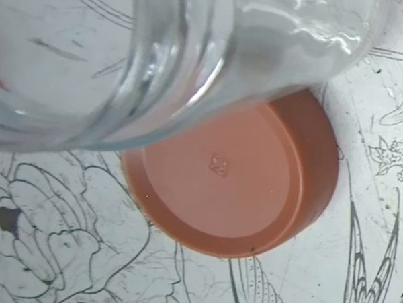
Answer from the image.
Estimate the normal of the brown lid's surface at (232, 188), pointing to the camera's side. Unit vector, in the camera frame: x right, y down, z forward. [-0.66, 0.29, -0.69]
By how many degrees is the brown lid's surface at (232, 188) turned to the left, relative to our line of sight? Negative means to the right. 42
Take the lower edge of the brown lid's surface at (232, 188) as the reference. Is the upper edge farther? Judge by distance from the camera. No
